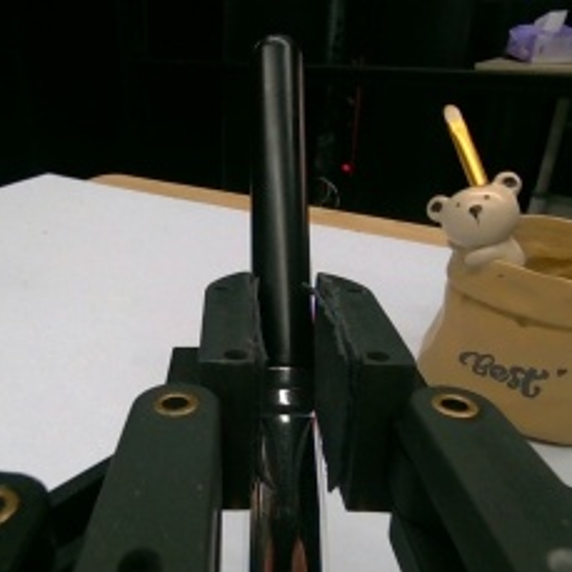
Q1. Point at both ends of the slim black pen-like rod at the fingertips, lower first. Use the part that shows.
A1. (287, 366) and (275, 36)

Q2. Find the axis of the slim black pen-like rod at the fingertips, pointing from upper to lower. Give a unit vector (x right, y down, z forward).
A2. [0.03, 0.98, -0.21]

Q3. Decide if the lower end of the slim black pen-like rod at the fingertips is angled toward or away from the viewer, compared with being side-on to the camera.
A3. toward

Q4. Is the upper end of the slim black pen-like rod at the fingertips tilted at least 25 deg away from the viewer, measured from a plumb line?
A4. yep

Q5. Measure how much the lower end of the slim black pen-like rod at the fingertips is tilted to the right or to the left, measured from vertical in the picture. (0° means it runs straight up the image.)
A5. 2 deg right

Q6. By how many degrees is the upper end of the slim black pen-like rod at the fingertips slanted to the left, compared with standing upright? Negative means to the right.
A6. 3

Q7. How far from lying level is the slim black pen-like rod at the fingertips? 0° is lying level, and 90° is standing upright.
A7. 51 deg

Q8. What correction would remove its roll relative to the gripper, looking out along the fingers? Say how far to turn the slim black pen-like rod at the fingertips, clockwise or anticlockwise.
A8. turn it 1 deg clockwise

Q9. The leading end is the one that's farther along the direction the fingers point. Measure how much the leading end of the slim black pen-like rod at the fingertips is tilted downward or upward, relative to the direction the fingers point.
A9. 61 deg up

